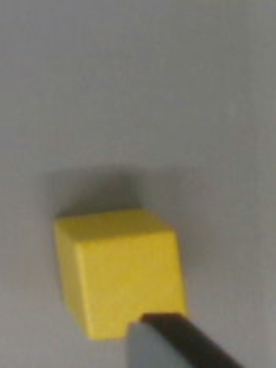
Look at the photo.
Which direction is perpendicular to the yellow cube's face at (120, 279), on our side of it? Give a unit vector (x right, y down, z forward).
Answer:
(0.32, 0.21, -0.93)
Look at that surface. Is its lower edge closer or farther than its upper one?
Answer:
Farther.
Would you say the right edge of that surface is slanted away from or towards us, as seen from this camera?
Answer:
Away.
